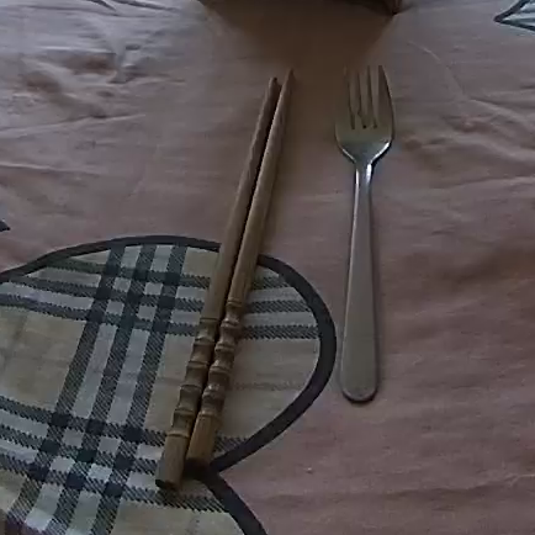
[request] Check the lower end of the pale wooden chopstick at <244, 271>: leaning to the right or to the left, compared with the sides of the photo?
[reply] To the left
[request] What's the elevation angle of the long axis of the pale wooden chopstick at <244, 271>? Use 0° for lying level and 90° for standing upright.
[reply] 1°
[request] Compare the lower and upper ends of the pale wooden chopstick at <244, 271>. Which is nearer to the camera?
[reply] The lower end
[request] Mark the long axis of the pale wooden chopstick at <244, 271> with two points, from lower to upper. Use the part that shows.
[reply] <196, 464> and <289, 73>
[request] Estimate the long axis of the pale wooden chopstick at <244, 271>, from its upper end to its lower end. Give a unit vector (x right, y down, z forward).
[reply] (-0.14, 0.73, -0.67)
